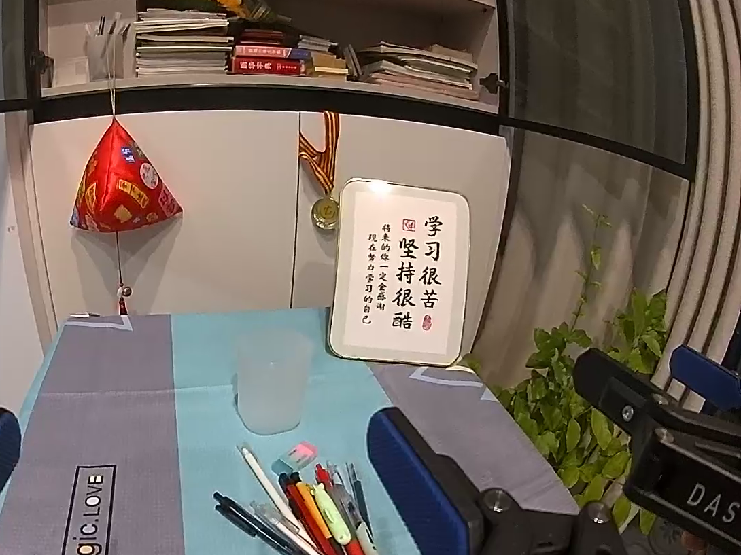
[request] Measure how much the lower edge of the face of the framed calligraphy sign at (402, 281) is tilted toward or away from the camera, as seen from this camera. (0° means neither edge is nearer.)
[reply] toward the camera by 2°
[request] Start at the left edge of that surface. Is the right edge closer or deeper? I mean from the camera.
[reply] deeper
